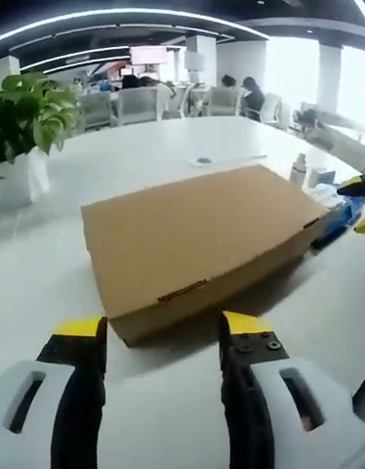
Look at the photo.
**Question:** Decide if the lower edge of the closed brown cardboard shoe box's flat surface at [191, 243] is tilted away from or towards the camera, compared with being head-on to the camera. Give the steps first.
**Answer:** Normal (right, down, forward): (0.03, -0.72, -0.70)
Result: towards

